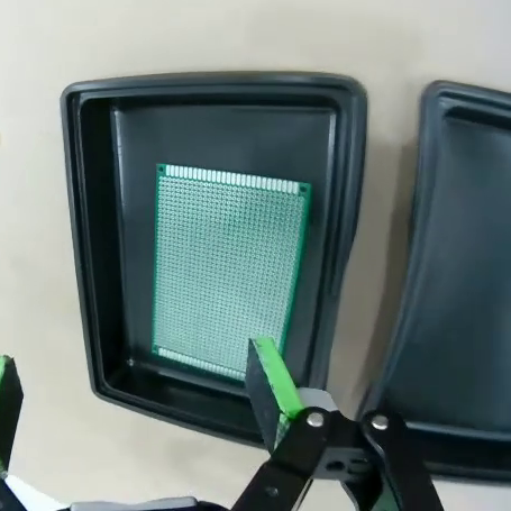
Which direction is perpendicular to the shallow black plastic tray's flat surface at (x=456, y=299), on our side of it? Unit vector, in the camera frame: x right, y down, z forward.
(-0.24, 0.34, -0.91)
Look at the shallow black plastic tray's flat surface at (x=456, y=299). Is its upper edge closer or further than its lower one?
closer
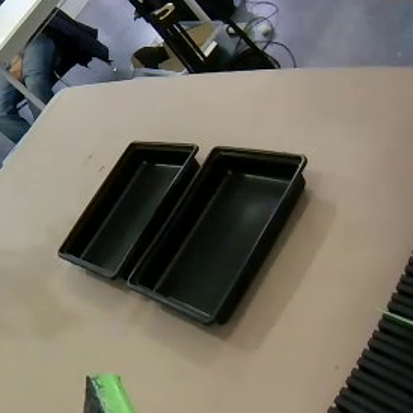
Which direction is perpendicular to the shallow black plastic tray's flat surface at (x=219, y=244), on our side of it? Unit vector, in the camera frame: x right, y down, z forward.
(-0.53, -0.58, -0.62)
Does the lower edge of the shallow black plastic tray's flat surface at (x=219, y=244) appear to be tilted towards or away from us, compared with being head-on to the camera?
towards
